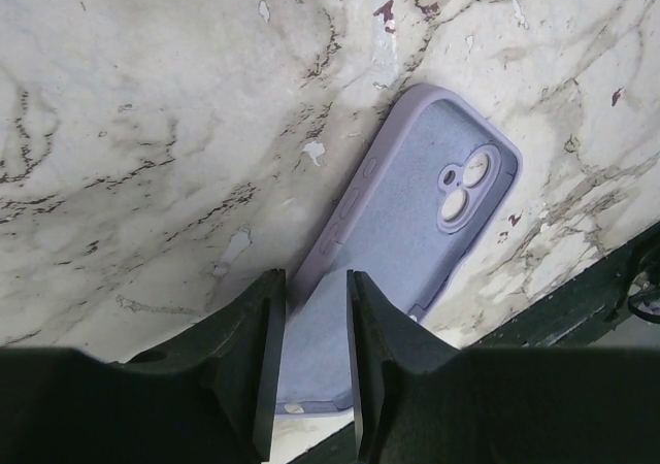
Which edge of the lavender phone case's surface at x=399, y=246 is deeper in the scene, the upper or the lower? Lower
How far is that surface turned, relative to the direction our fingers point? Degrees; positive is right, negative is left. 29
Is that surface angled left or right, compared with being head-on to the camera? Right
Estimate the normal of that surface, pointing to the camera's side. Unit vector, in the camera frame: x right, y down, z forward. (0.47, 0.50, -0.73)
